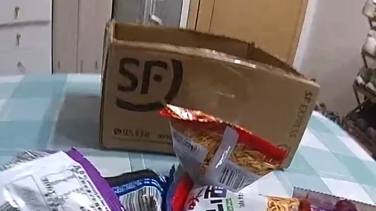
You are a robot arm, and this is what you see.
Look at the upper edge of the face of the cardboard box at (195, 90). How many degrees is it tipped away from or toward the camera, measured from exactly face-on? Toward the camera by 20°
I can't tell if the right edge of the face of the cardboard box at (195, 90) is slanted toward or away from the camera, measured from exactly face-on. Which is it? Away from the camera
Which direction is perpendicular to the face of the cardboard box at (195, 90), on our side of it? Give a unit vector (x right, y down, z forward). [0.14, 0.39, -0.91]
